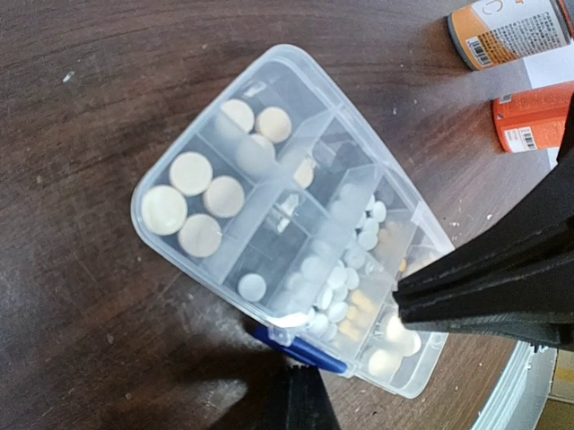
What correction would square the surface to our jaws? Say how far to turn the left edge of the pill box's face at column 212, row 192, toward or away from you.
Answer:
Turn it 30 degrees away from me.
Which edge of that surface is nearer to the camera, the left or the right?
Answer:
The left edge.
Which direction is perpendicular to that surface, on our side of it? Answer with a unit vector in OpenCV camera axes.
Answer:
x=0.47, y=-0.04, z=-0.88
